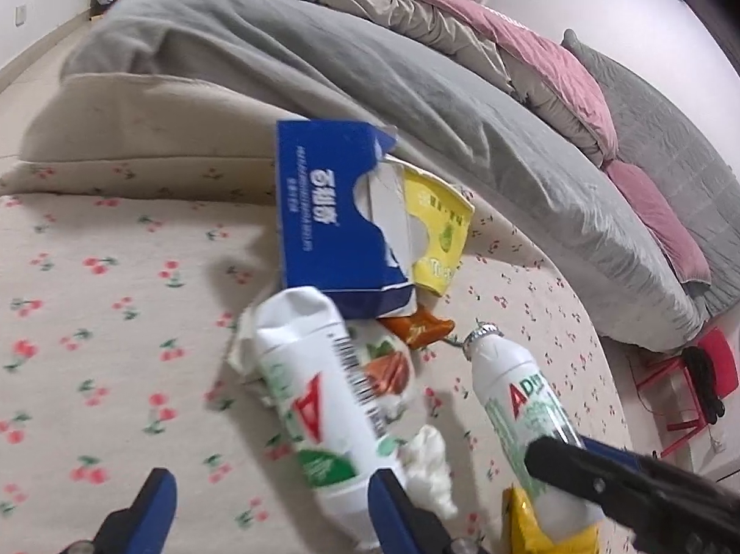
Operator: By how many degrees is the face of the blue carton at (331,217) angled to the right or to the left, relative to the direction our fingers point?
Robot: 0 degrees
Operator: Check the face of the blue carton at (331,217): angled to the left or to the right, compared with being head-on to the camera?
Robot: right
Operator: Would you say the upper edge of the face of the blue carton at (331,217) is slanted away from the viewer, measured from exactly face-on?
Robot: yes
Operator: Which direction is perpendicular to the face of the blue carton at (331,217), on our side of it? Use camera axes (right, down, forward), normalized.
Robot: (0.27, -0.09, -0.96)
